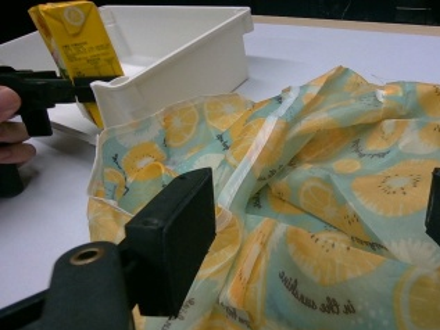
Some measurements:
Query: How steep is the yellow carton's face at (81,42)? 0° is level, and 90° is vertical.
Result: 80 deg
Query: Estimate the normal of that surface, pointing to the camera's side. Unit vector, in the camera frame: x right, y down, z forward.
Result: x=0.42, y=0.33, z=-0.85
